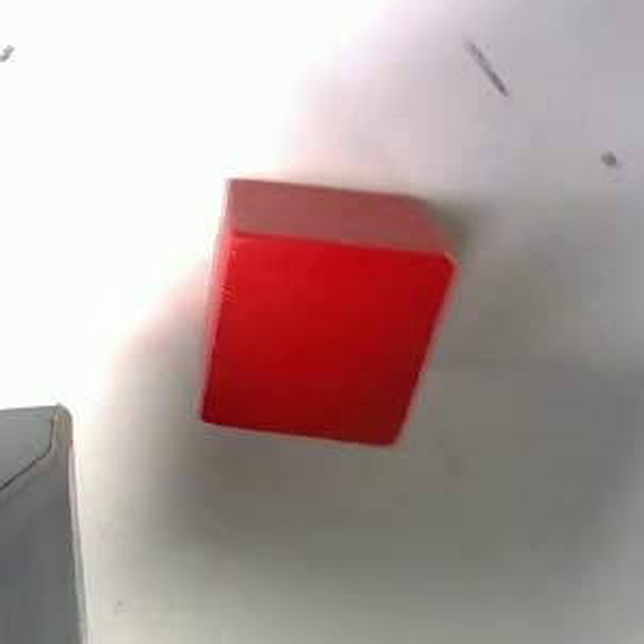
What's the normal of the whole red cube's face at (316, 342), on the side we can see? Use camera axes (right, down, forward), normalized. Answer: x=0.09, y=0.38, z=-0.92
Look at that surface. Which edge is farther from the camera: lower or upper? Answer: the lower edge
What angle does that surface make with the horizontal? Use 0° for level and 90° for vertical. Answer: 1 deg
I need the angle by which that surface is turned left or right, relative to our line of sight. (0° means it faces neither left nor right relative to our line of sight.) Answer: 6 deg right
